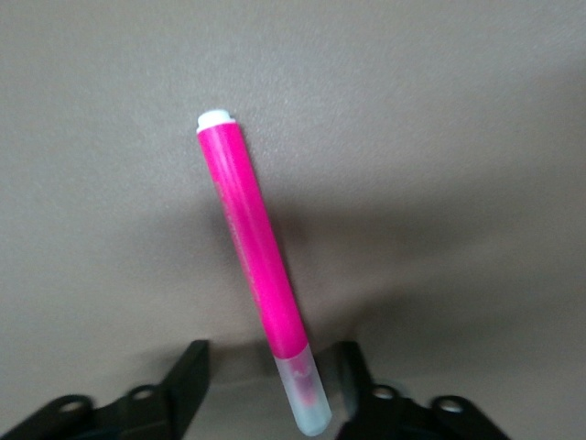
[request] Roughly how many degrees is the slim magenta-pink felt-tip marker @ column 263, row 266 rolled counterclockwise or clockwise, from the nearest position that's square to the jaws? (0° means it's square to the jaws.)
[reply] 16 degrees counterclockwise
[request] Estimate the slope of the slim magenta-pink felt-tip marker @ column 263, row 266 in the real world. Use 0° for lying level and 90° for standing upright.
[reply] 0 degrees
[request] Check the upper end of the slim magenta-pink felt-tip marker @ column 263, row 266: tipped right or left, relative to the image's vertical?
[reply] left
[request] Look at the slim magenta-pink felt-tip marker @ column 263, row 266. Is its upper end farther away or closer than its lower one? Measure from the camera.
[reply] closer
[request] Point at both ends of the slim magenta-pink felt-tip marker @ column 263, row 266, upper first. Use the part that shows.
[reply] column 210, row 111 and column 321, row 432
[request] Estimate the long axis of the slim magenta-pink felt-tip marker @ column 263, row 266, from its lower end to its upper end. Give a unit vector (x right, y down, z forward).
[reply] [-0.30, -0.94, -0.17]
